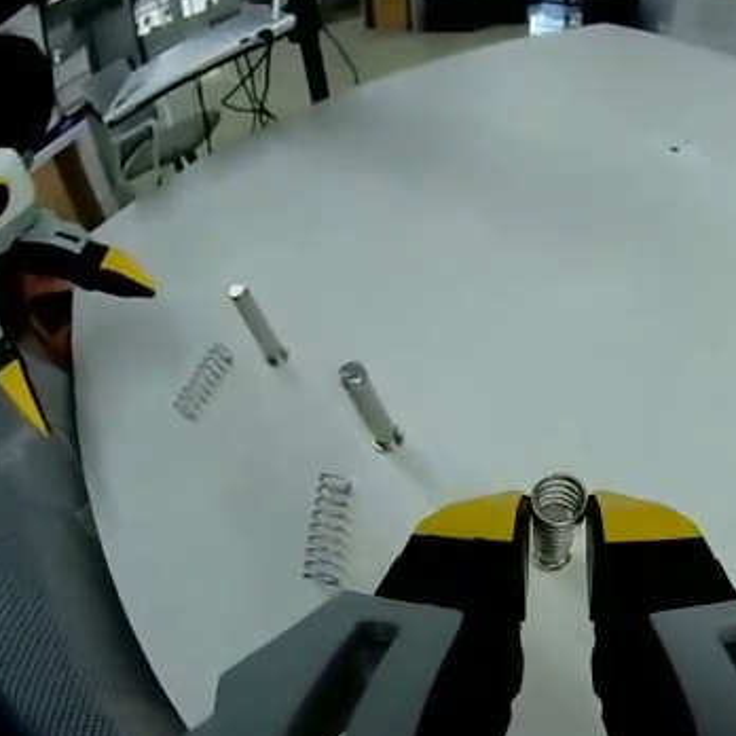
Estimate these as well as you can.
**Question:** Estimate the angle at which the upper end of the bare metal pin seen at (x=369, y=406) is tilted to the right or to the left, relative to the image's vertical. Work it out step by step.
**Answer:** Ends: upper (x=347, y=363); lower (x=393, y=448)
Result: Left by 28 deg

